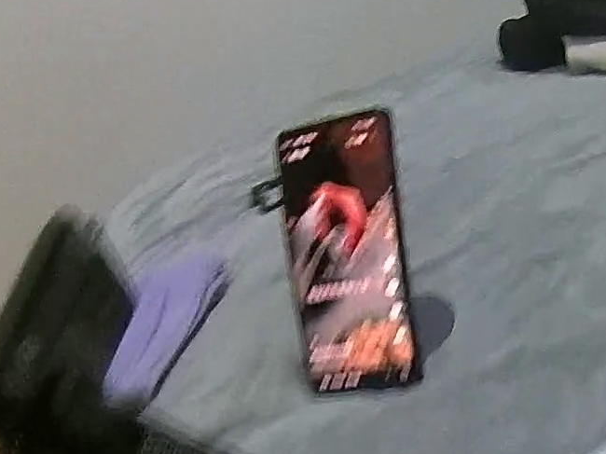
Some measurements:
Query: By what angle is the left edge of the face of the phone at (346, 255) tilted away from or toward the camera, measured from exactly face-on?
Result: Away from the camera by 24°
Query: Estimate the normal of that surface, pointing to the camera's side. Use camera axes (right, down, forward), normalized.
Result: x=-0.47, y=0.05, z=-0.88
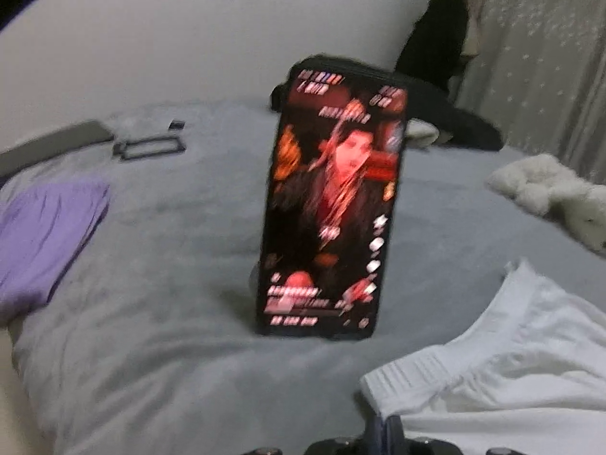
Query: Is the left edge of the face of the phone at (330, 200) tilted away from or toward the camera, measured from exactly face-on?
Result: Toward the camera
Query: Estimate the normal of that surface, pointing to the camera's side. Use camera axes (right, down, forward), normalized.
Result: x=0.13, y=0.05, z=-0.99
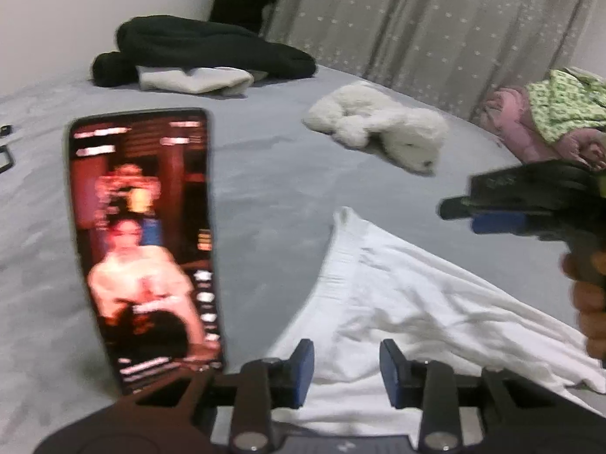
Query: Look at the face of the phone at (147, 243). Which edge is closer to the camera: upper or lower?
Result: The upper edge
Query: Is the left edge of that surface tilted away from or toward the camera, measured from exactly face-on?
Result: Toward the camera
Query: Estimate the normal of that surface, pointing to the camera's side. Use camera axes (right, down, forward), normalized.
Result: x=0.58, y=0.23, z=-0.78
